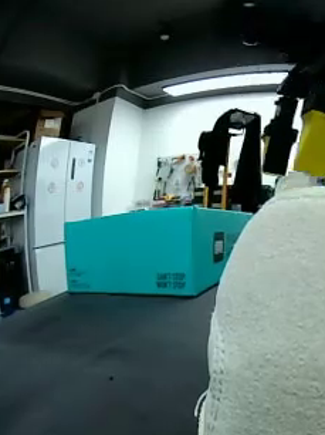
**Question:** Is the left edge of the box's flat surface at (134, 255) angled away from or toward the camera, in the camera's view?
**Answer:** away

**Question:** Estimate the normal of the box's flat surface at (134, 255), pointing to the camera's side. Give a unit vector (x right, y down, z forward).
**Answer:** (-0.51, 0.00, -0.86)

